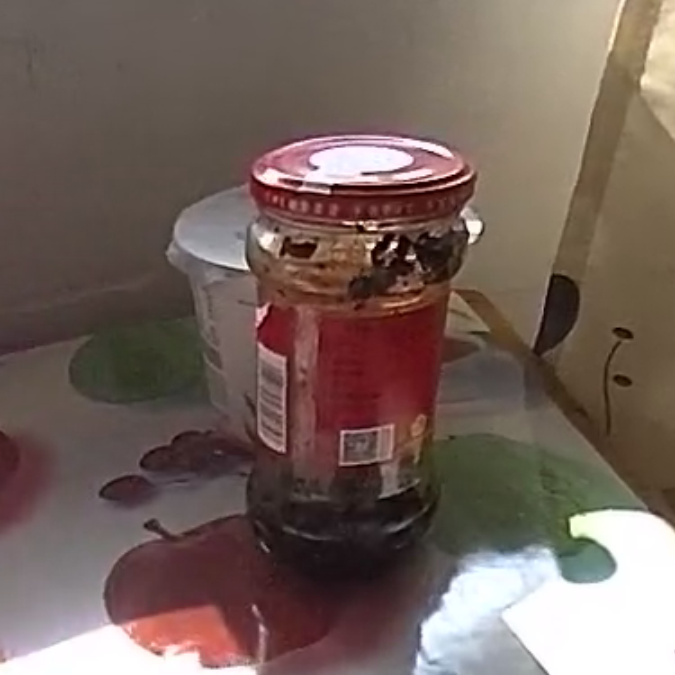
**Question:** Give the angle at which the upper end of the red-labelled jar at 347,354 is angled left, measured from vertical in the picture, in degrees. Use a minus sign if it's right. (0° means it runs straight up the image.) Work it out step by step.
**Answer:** Ends: upper 362,133; lower 344,577
Result: -2

